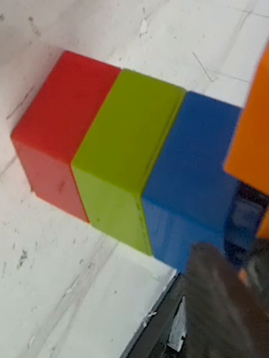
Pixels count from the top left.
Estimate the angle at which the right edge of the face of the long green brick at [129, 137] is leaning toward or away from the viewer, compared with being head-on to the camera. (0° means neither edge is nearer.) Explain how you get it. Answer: Normal (right, down, forward): [-0.04, -0.43, -0.90]
Result: 3 deg toward
